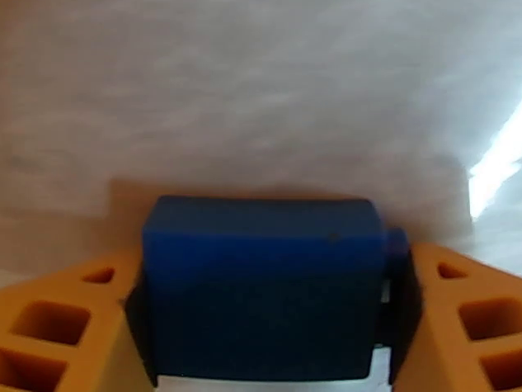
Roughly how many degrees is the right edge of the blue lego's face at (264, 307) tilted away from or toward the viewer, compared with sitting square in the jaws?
Toward by 4°
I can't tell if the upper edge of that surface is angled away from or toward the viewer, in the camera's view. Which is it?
Toward
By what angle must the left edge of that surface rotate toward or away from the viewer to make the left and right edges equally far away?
Turn it toward the viewer by 1°
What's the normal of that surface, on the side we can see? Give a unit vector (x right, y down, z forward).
[-0.02, 0.33, -0.94]
